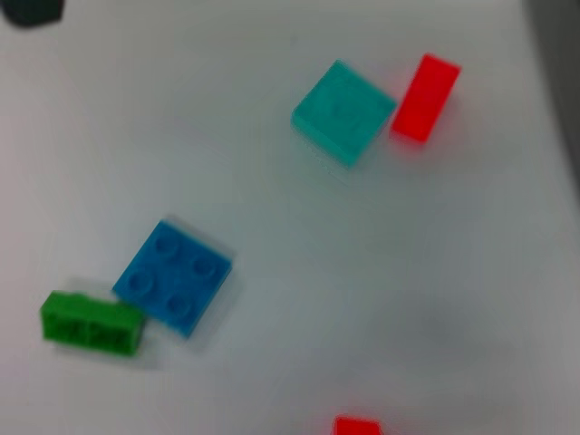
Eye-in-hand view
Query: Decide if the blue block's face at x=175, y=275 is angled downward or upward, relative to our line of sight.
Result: Up.
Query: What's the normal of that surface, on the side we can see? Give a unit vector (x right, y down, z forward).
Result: x=0.16, y=-0.31, z=-0.94
